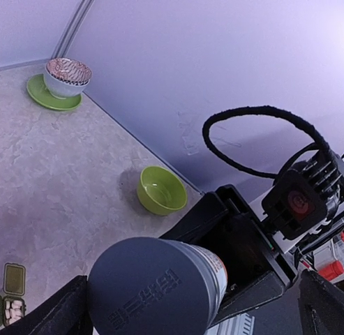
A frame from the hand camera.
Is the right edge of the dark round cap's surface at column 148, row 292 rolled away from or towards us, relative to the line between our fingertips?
Towards.
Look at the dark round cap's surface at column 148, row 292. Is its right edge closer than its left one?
Yep.
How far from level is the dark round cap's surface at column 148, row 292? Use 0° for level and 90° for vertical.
57 deg.
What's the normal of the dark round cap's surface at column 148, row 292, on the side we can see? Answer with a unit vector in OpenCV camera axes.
x=-0.28, y=-0.34, z=-0.90
